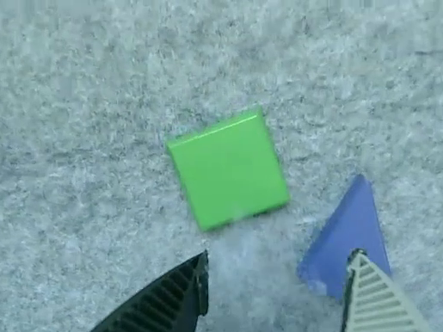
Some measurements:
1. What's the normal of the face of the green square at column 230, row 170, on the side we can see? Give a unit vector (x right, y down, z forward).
[-0.02, 0.22, -0.97]
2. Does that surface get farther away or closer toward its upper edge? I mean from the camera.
Closer
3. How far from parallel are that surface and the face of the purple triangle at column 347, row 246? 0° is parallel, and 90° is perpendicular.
1 degree
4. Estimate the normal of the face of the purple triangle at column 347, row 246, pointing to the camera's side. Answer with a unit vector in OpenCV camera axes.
[-0.04, 0.22, -0.98]
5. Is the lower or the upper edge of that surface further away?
The lower edge
